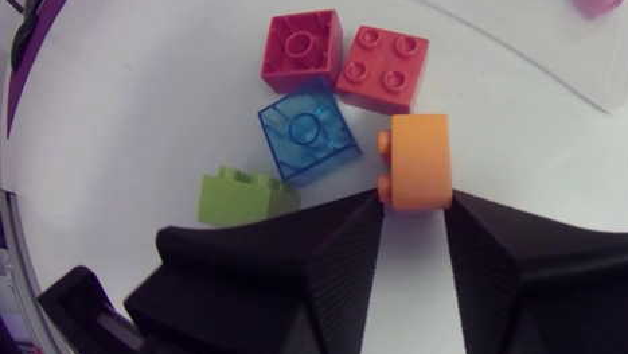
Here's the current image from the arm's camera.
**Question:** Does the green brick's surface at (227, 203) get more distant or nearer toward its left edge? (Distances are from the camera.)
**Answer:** More distant

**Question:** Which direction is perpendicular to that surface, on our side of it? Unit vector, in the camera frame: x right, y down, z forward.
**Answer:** (-0.29, -0.11, -0.95)

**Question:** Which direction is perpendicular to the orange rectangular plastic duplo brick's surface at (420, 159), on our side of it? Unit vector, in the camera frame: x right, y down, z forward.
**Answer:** (-0.29, -0.08, -0.95)

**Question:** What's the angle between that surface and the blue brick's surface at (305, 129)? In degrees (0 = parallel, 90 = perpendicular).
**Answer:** 4°

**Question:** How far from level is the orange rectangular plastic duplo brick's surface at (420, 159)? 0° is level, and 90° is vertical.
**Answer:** 2°

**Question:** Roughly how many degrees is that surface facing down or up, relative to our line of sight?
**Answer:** 8° up

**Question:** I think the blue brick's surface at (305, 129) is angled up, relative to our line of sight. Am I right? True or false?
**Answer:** True

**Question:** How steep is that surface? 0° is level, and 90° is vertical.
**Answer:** 5°

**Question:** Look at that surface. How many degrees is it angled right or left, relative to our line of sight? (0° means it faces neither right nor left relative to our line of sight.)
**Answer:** 15° left

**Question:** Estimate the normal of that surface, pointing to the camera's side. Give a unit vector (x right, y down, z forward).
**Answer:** (-0.23, -0.08, -0.97)

